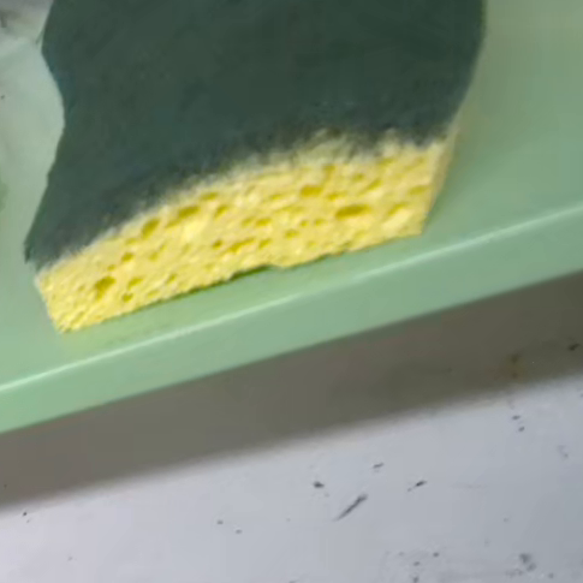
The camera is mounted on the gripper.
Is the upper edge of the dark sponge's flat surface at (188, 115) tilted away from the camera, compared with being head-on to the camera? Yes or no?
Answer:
Yes.
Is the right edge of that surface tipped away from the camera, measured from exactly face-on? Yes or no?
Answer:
No.
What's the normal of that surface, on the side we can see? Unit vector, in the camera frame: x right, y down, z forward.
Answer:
x=-0.22, y=-0.70, z=-0.68
